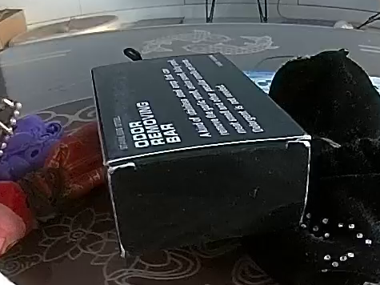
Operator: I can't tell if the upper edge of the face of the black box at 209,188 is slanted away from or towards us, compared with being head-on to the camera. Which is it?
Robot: towards us
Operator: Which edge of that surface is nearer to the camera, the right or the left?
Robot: the left edge
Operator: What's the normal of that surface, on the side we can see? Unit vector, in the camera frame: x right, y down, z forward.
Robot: x=0.19, y=0.42, z=-0.89
